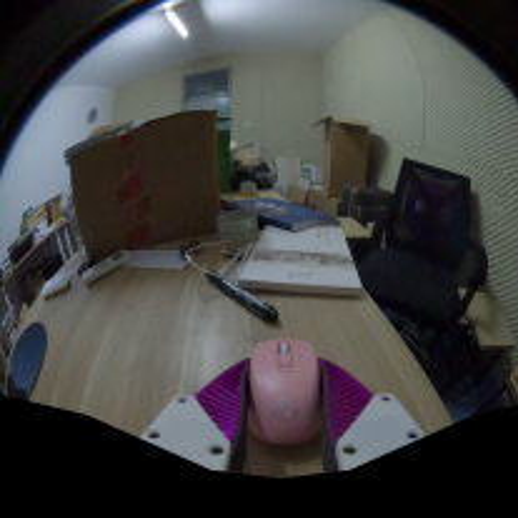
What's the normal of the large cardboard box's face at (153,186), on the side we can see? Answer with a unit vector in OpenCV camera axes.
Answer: x=0.22, y=0.44, z=-0.87
